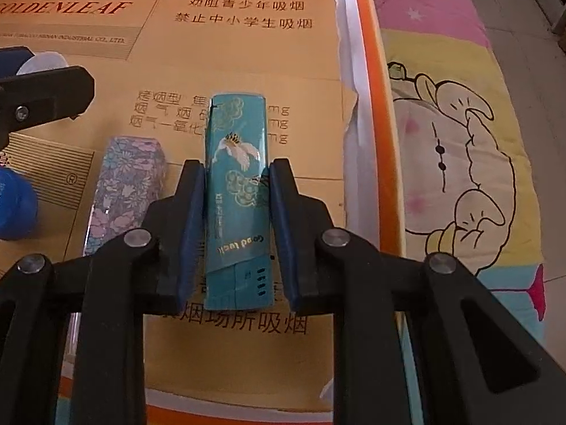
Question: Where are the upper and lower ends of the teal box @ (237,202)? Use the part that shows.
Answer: (237,93) and (238,310)

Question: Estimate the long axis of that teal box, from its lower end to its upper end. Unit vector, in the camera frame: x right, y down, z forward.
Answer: x=-0.05, y=-0.98, z=0.20

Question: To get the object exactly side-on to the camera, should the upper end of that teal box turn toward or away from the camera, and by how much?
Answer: Turn it toward the camera by 14°.

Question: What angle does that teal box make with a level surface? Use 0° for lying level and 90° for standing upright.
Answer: 6°.

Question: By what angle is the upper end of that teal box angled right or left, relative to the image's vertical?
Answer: 0°.

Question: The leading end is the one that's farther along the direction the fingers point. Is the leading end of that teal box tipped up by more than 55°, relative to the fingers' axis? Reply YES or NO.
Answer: NO

